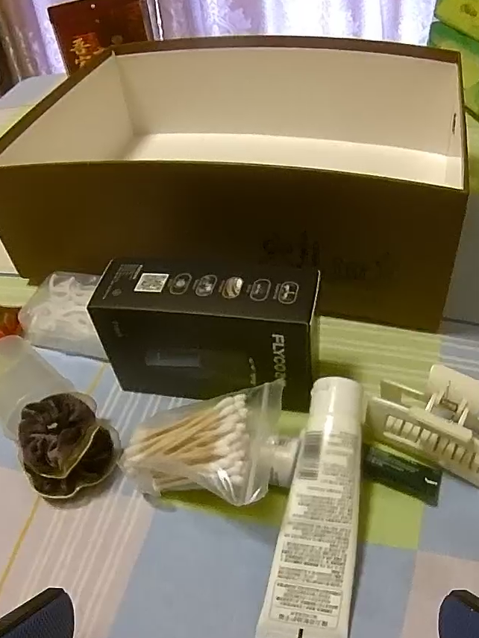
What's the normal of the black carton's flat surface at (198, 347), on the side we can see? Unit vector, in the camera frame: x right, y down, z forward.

(-0.24, 0.69, -0.68)

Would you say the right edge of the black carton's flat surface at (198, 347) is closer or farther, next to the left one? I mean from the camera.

Closer

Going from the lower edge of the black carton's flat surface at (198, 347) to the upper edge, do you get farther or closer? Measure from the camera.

Closer

